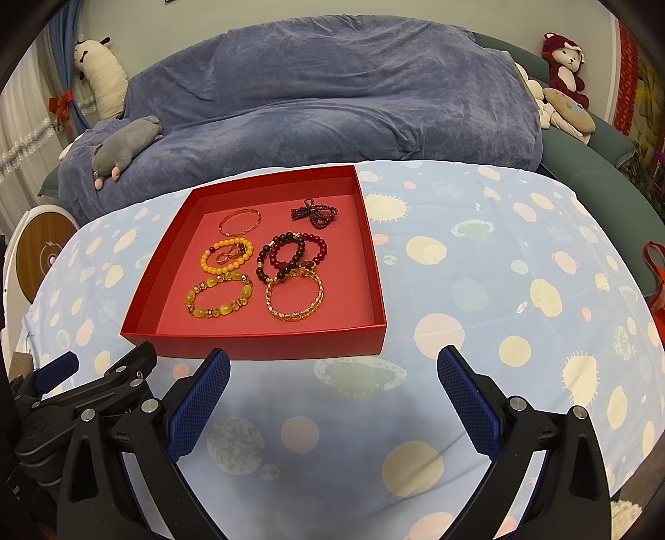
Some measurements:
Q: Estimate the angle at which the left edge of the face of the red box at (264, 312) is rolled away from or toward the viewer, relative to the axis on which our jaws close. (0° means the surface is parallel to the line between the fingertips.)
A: 4 degrees away from the viewer
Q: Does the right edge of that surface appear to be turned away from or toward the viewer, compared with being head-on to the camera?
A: toward the viewer
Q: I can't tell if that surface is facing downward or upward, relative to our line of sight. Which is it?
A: upward
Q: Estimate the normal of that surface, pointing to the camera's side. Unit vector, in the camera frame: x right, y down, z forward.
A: (-0.08, -0.65, -0.76)
